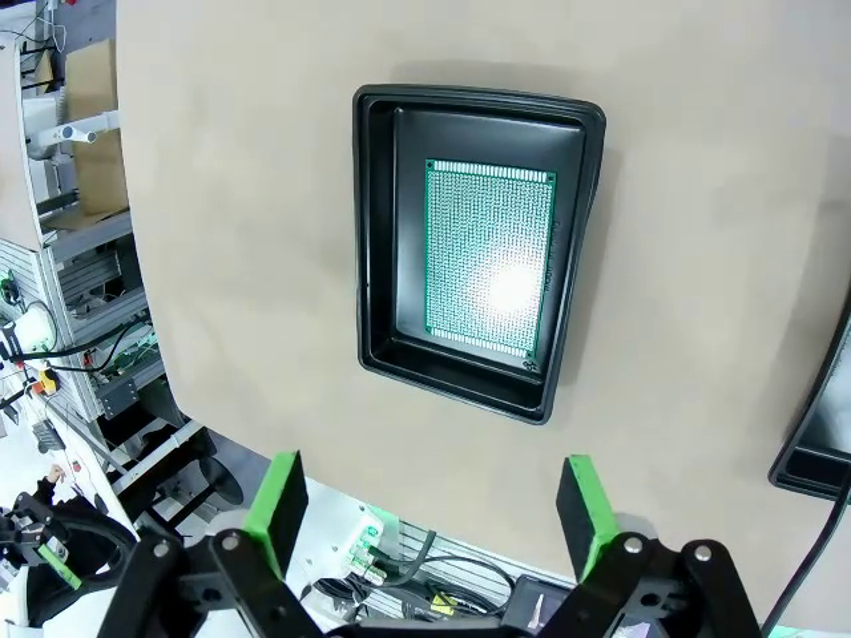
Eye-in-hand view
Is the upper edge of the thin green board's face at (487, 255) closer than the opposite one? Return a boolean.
true
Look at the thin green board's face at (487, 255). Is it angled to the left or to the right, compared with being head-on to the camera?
left
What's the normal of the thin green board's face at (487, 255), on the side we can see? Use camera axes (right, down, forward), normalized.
[-0.44, 0.42, -0.80]
